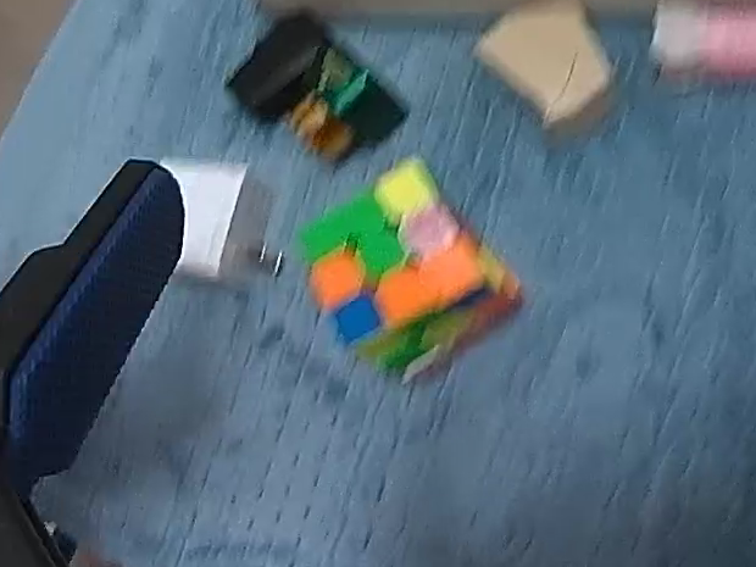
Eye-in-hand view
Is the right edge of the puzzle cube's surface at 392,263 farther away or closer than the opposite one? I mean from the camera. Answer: closer
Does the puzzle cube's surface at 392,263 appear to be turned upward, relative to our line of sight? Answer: yep
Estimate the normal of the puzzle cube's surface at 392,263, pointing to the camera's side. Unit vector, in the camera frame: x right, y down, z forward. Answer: (-0.44, -0.26, -0.86)
